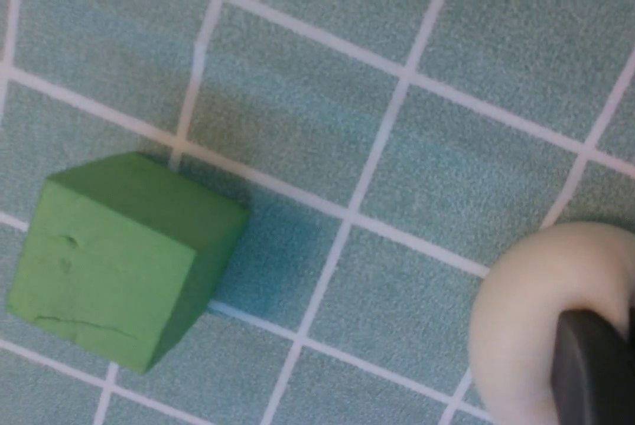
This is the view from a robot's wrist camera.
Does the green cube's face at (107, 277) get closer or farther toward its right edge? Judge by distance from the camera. Closer
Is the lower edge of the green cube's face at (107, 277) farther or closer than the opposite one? Farther
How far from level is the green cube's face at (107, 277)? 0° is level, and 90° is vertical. 2 degrees
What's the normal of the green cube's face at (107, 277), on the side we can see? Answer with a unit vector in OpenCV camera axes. (-0.19, 0.26, -0.95)
